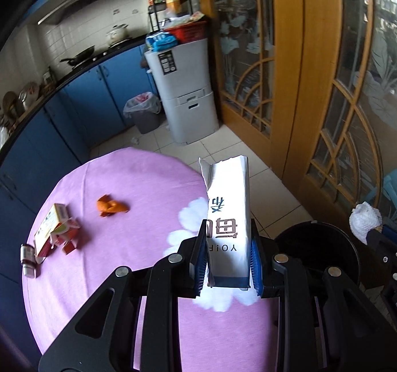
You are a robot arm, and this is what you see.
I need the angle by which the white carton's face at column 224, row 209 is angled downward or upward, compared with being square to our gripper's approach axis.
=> 39 degrees up
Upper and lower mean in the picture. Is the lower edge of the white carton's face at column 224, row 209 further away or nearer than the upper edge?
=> Nearer
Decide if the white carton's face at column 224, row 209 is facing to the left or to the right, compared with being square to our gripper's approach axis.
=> Left
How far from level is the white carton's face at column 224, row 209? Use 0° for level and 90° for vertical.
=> 19 degrees
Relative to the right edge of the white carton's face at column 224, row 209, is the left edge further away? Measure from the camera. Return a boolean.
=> True
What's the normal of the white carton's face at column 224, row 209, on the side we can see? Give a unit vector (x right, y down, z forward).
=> x=-0.49, y=-0.37, z=-0.79
